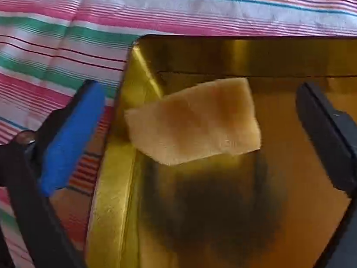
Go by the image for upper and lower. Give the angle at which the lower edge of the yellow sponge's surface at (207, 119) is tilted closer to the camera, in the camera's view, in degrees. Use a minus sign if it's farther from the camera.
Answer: -5
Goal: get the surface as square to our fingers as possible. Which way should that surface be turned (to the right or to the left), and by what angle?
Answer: turn it 6° to the right
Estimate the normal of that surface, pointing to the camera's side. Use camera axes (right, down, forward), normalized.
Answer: x=-0.15, y=0.14, z=-0.98
